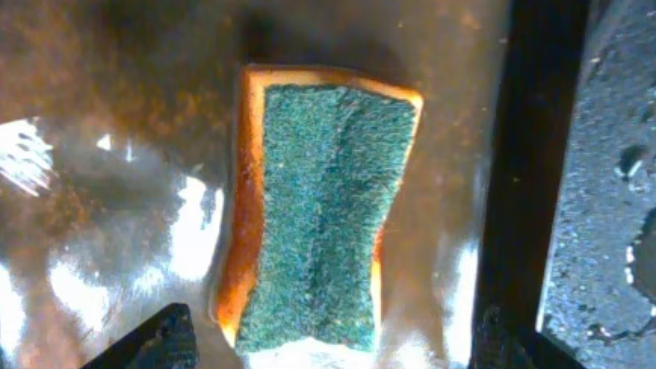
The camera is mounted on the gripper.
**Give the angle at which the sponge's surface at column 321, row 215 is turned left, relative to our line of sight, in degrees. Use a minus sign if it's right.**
-12

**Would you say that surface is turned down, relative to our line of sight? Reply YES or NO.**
YES

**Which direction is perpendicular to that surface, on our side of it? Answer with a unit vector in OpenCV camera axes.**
(0.20, 0.35, -0.91)

